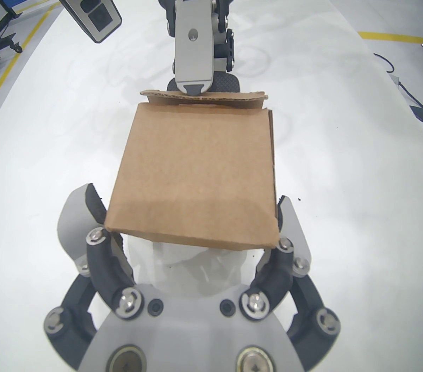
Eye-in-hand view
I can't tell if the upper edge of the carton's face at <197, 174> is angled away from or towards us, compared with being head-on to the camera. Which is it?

away

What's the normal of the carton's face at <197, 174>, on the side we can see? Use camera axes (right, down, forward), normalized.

[0.06, -0.41, -0.91]

